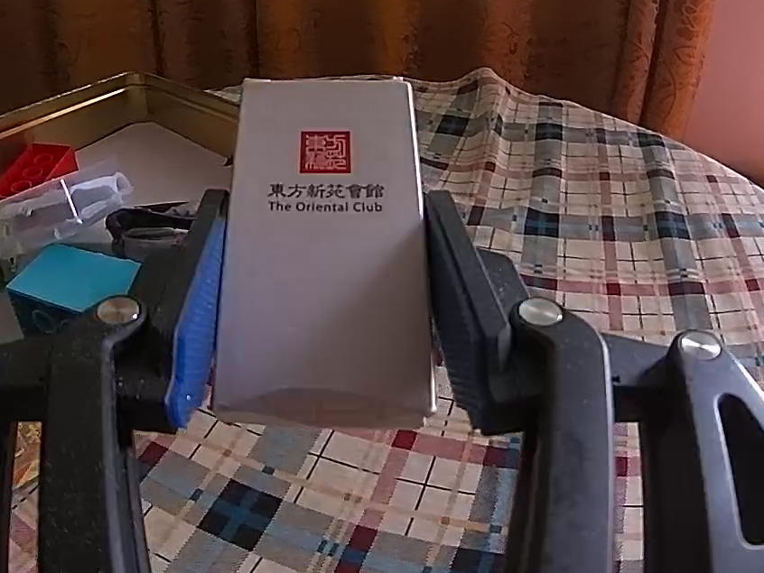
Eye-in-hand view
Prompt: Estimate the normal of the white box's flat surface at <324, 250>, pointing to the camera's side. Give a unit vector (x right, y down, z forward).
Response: [0.07, -0.29, -0.96]

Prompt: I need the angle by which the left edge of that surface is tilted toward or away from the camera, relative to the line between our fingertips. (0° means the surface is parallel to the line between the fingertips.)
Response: away by 2 degrees

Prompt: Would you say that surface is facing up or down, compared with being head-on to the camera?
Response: up

